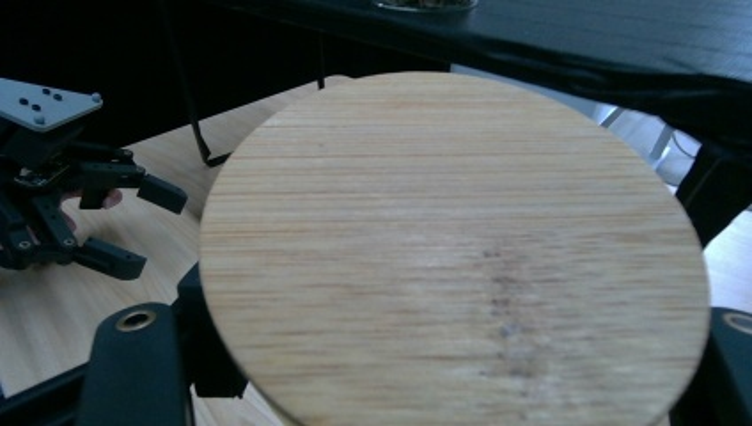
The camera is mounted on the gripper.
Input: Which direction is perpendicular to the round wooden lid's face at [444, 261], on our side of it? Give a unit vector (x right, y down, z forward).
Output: [0.02, -0.59, -0.81]
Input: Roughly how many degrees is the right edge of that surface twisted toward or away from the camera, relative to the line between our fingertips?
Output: 0 deg
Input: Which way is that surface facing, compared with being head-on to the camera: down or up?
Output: up
